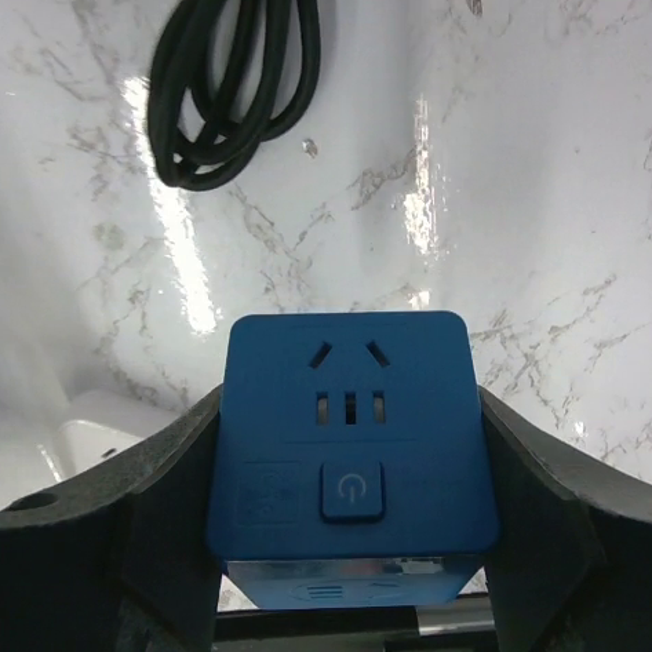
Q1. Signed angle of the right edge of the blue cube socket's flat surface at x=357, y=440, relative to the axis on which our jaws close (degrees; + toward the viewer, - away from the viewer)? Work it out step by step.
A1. Normal (right, down, forward): (-0.02, -0.49, -0.87)
Line between the fingertips: (1.00, -0.01, -0.06)
Result: -2

